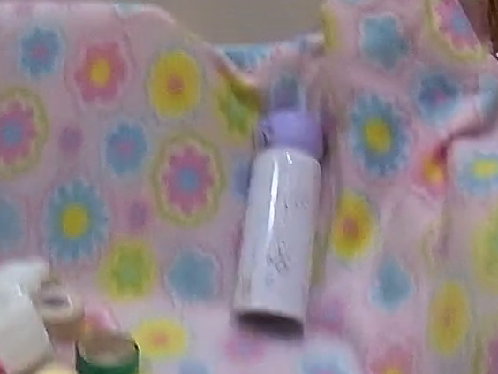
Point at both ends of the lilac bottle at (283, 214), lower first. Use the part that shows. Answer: (267, 320) and (297, 109)
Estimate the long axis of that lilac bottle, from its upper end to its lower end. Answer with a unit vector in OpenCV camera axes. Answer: x=-0.15, y=0.89, z=-0.43
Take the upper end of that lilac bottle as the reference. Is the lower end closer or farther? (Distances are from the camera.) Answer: Closer.
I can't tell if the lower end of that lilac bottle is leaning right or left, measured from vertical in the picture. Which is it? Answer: Left.
